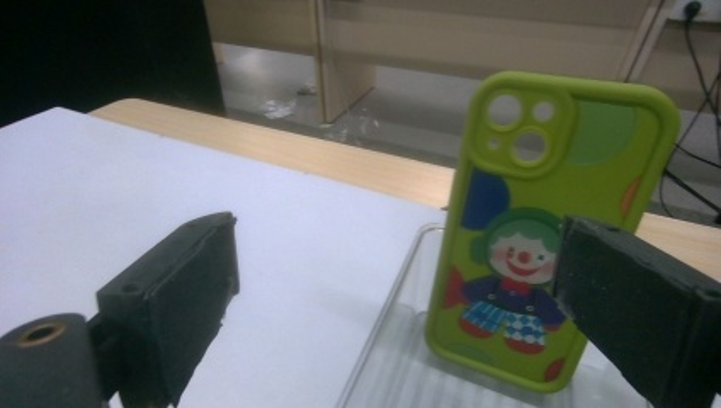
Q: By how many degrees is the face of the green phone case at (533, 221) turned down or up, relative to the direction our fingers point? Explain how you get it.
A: Normal (right, down, forward): (-0.36, 0.34, -0.87)
Fingers: (0.00, -0.31, 0.95)
Result: down by 4°
